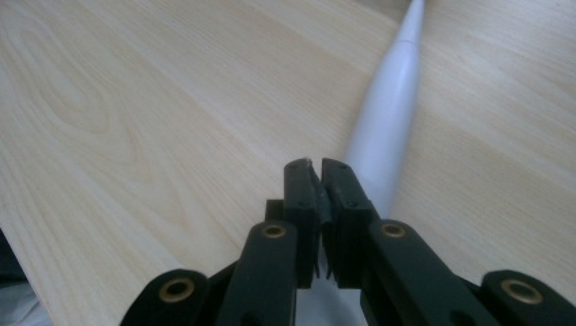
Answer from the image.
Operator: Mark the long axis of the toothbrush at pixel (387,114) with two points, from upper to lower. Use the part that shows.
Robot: (411,0) and (366,214)
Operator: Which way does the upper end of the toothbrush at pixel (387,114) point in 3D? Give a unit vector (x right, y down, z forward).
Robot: (0.32, -0.84, 0.45)
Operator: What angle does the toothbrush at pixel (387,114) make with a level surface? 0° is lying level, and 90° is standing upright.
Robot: 1 degree
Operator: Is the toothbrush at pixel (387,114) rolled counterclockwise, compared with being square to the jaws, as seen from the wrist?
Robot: No
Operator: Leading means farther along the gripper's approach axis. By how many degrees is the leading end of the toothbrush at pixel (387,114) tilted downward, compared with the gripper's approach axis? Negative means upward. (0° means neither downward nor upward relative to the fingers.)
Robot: -44
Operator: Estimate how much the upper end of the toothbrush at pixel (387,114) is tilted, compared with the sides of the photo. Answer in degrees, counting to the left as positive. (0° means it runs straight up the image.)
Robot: -12
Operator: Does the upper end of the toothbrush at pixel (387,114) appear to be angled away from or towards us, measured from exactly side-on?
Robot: Away
